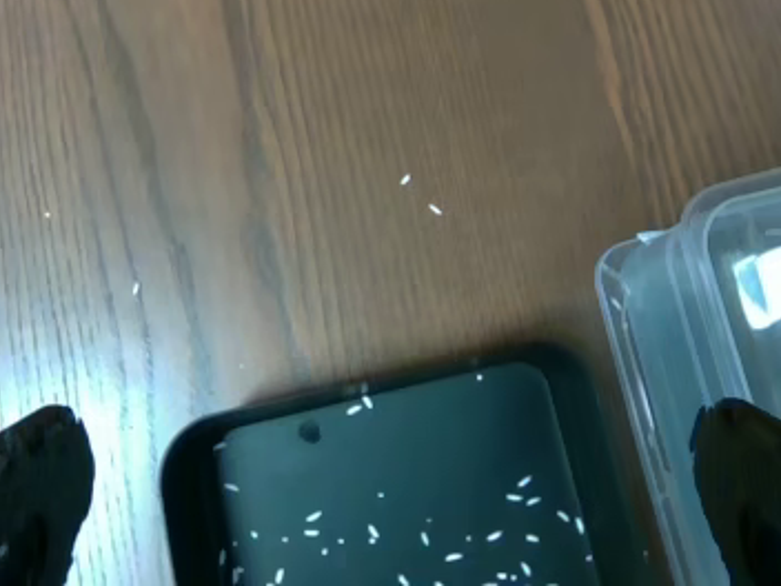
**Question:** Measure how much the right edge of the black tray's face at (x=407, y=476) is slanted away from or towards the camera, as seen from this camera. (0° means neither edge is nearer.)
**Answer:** 6 deg away

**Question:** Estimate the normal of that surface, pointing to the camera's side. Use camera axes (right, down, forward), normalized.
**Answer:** (0.07, -0.08, -0.99)

